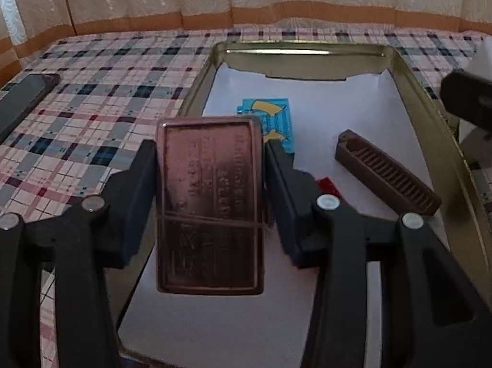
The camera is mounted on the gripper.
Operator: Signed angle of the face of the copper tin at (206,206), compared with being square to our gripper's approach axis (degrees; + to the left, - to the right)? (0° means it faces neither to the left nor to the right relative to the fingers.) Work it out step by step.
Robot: Normal (right, down, forward): x=0.02, y=-0.06, z=-1.00
Fingers: x=-0.12, y=-0.60, z=0.79
Result: 8
